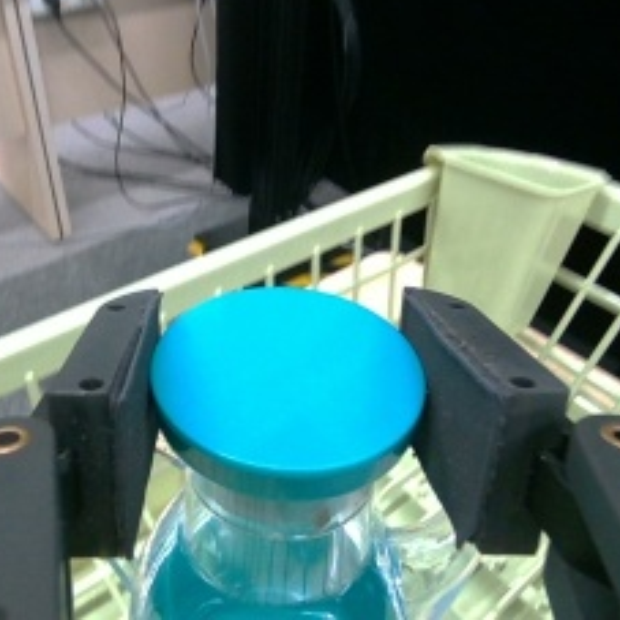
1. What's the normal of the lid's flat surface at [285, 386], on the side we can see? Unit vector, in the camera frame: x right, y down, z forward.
[0.09, -0.82, -0.57]
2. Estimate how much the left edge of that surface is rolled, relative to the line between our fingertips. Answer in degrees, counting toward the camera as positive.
1
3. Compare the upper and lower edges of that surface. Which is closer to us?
The lower edge.
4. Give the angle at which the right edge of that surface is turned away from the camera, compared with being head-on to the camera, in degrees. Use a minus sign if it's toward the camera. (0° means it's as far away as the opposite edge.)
6
